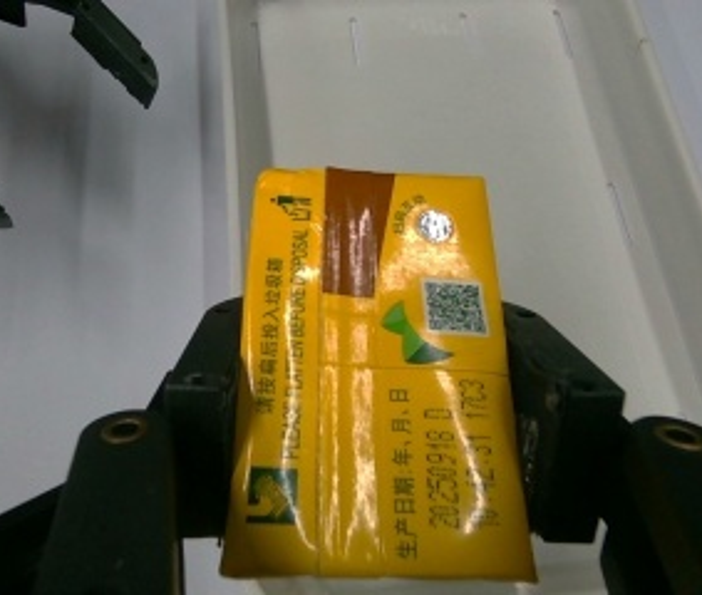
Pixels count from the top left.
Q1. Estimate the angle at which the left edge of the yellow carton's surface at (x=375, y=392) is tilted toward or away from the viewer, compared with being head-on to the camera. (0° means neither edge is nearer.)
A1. 7° toward

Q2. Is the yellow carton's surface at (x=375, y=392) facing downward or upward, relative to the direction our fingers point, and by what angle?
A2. 38° up

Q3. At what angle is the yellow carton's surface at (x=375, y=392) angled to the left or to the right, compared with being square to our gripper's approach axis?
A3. 1° right

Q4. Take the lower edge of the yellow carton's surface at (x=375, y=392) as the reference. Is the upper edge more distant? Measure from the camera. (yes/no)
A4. yes

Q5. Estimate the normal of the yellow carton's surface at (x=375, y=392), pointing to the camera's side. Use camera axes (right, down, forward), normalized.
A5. x=0.08, y=-0.35, z=-0.93

